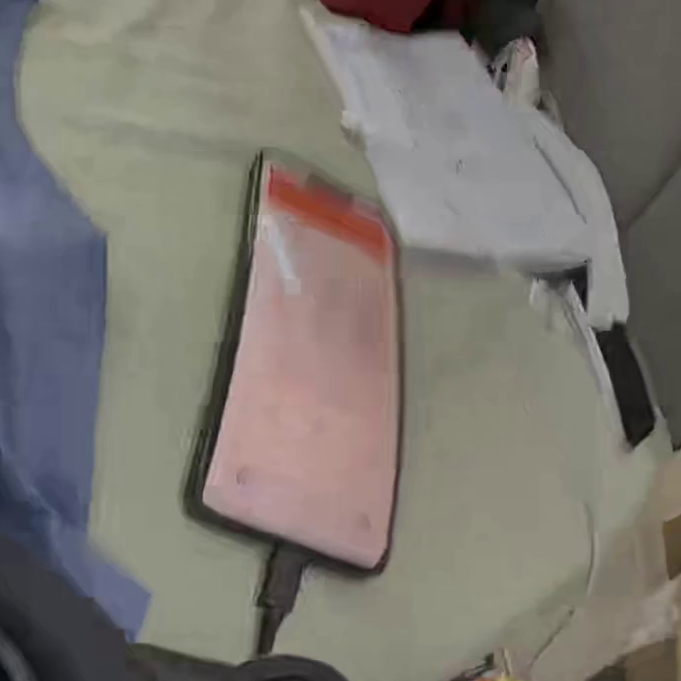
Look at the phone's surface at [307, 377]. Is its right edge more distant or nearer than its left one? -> more distant
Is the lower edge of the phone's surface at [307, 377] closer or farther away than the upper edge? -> closer
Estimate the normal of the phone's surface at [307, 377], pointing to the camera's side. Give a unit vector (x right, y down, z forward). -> (0.59, -0.46, -0.66)
